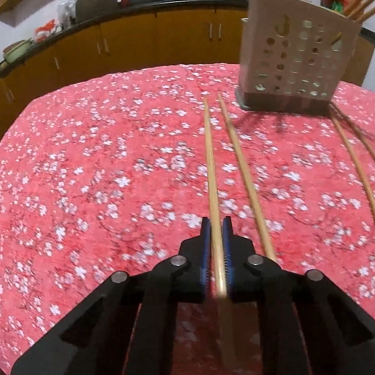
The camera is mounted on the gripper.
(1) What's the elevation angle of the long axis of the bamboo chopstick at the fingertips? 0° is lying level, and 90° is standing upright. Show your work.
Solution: Ends: lower (222, 298); upper (205, 98)
Axis, upper to lower (right, down, forward): (-0.03, 0.75, -0.66)
Up: (-0.08, -0.56, -0.83)
Result: 8 degrees
